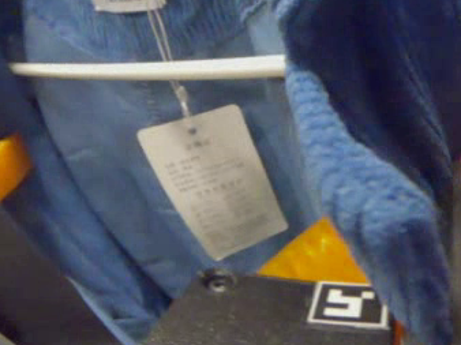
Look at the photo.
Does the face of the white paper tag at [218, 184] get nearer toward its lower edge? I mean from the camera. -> no
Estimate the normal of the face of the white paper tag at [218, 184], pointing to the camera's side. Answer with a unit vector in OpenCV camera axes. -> [0.11, 0.40, -0.91]
